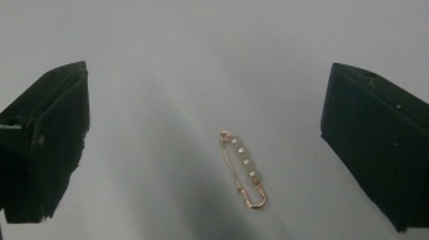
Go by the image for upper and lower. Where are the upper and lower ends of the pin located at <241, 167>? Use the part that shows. <225, 130> and <260, 207>
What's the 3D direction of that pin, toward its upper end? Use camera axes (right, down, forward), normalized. x=-0.36, y=-0.82, z=0.45
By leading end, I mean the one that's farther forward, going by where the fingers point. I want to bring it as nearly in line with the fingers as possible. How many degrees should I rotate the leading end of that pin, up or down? Turn it down by 31°.
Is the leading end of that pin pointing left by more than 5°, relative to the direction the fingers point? Yep.
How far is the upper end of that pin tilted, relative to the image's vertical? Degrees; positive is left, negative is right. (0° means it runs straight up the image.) 24
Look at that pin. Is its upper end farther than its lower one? Yep.
